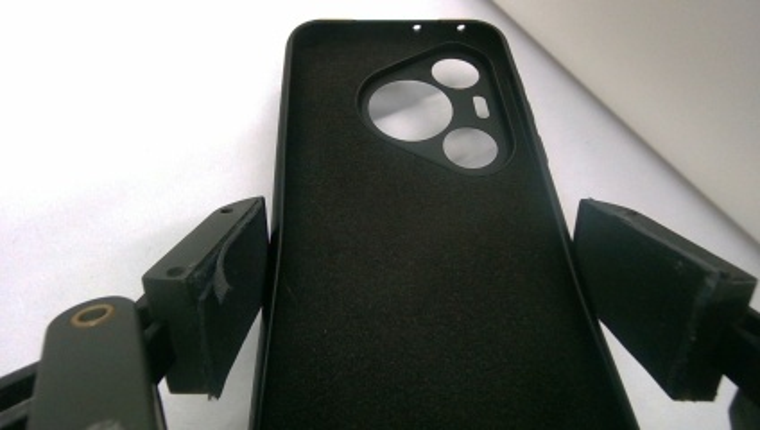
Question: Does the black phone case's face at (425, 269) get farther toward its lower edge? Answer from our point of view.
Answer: nope

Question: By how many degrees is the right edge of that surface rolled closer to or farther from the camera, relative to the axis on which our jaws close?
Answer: farther from the camera by 1°

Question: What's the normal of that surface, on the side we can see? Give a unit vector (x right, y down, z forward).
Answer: x=0.02, y=-0.48, z=-0.88

